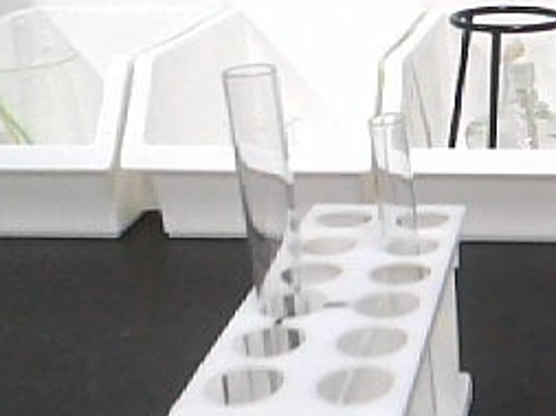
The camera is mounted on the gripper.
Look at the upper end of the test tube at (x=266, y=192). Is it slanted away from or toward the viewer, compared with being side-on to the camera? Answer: toward the viewer
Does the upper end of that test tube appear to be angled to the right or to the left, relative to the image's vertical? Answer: to the left
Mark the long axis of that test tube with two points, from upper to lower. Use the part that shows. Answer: (x=248, y=64) and (x=284, y=318)
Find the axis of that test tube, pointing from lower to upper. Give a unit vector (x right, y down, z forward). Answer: [-0.12, -0.96, -0.24]
